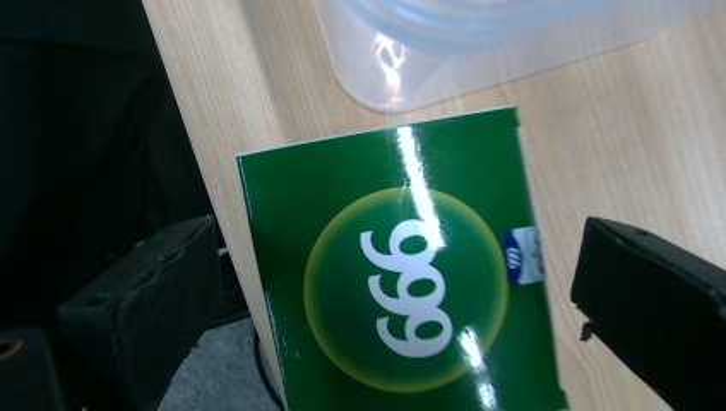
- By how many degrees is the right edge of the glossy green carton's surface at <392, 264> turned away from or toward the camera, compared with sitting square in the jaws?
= away by 2°
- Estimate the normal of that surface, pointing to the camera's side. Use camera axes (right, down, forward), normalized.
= [0.04, 0.01, -1.00]
